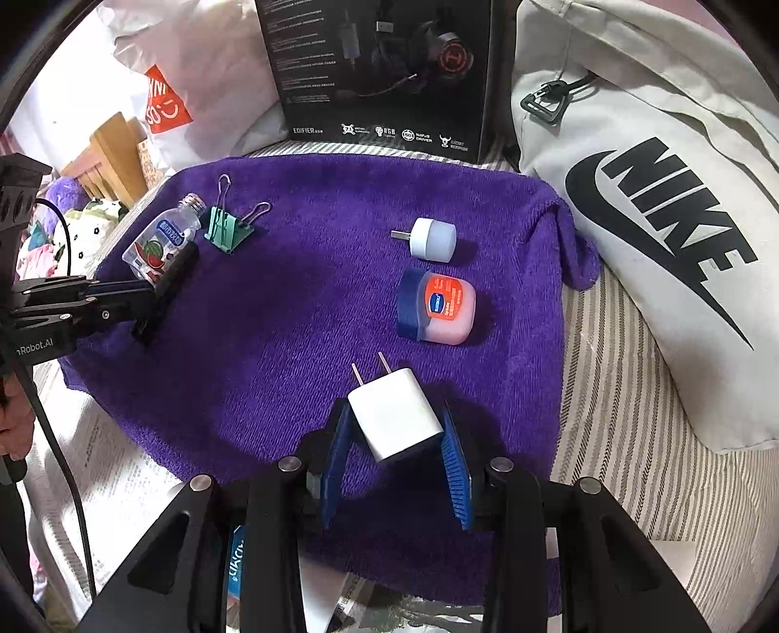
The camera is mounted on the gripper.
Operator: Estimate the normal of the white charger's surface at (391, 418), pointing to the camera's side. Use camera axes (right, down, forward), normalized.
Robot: x=-0.14, y=-0.49, z=-0.86
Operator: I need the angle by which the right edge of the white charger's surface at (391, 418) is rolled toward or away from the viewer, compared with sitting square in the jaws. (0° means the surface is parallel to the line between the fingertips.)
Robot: toward by 7°
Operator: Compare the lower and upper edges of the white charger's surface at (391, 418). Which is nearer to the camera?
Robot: lower
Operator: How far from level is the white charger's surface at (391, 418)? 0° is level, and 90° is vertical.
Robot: 4°
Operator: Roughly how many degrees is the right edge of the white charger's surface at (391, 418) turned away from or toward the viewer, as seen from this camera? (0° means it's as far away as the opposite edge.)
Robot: toward by 8°
